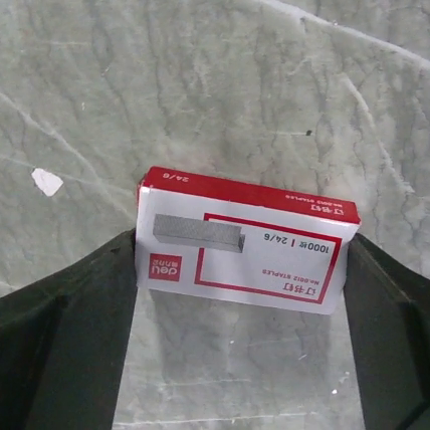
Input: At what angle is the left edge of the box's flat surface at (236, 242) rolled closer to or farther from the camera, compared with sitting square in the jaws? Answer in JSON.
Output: {"direction": "farther", "degrees": 1}
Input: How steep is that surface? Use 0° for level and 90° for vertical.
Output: 2 deg
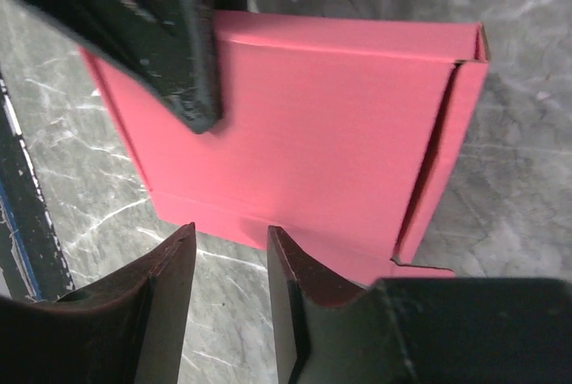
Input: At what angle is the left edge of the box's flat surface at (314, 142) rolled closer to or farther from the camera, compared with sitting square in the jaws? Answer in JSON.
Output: {"direction": "farther", "degrees": 25}
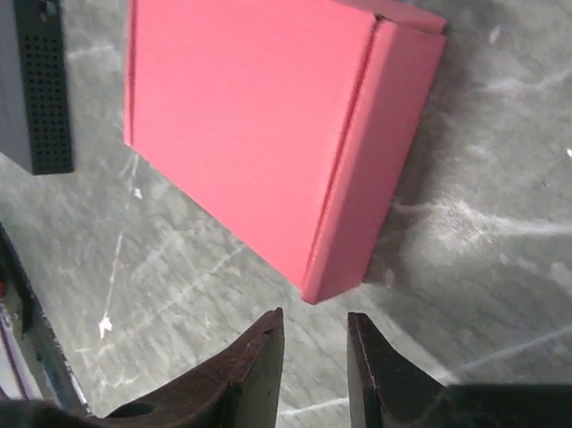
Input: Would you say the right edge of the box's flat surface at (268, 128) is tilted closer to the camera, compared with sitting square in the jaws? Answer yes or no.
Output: Yes
